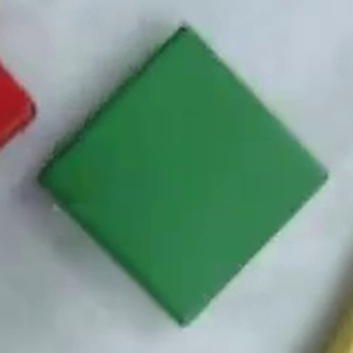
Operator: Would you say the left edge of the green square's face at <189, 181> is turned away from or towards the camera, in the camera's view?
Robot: Towards
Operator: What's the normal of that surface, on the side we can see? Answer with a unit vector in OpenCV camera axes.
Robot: (0.14, -0.05, -0.99)
